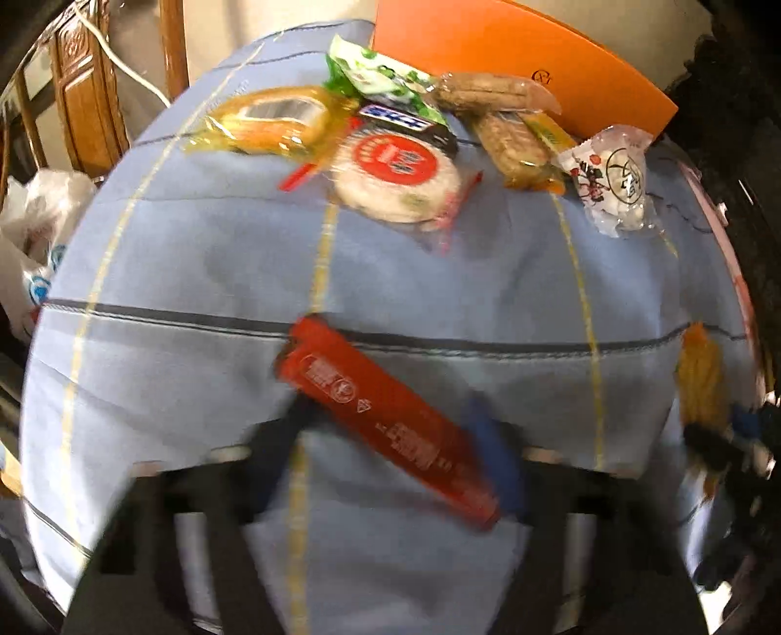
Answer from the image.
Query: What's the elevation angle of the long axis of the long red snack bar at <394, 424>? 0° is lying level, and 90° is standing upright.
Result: 6°
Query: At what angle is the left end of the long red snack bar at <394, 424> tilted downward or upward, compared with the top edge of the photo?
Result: 40° up
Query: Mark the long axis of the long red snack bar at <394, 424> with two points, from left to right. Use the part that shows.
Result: <289, 329> and <505, 508>
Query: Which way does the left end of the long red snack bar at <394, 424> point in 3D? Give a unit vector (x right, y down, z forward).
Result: x=-0.75, y=-0.66, z=0.05
